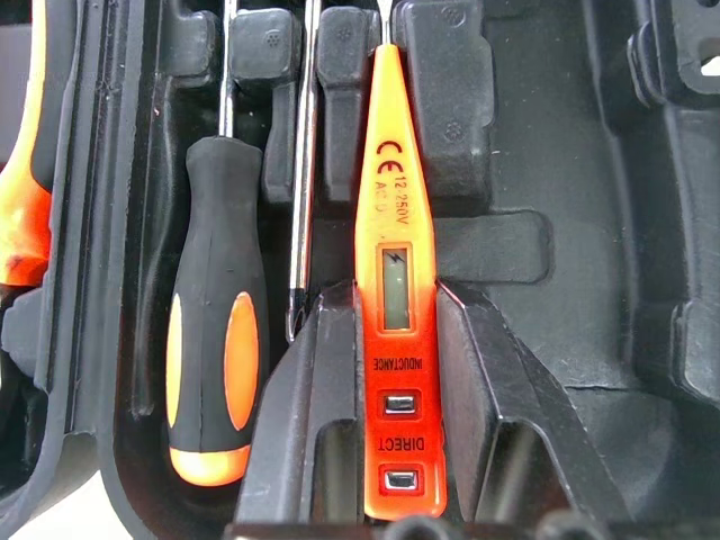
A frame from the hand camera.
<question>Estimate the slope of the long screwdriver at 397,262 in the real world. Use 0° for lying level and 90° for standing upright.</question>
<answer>7°</answer>
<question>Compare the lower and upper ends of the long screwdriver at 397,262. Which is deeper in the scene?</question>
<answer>Upper</answer>
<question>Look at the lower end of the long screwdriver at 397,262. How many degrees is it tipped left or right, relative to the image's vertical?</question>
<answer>3° right</answer>
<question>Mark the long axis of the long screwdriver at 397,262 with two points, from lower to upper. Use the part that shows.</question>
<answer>410,519 and 382,0</answer>
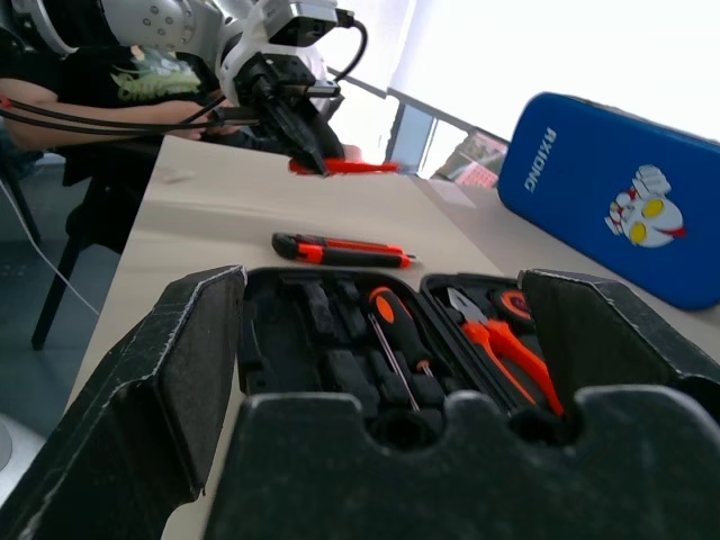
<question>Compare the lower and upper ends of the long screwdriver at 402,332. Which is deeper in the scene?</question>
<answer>Upper</answer>
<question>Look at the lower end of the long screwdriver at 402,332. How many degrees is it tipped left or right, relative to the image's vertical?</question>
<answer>32° right</answer>
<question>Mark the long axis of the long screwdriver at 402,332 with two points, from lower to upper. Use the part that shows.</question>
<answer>430,377 and 375,288</answer>
